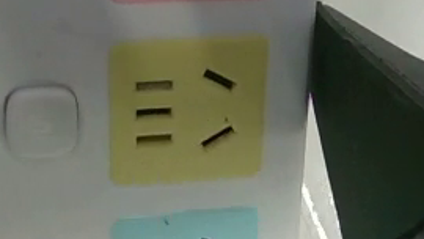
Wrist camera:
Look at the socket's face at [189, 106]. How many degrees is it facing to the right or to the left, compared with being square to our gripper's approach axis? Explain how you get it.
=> Normal (right, down, forward): [0.22, 0.47, -0.86]
Fingers: [-0.06, -0.91, 0.41]
Result: 9 degrees right
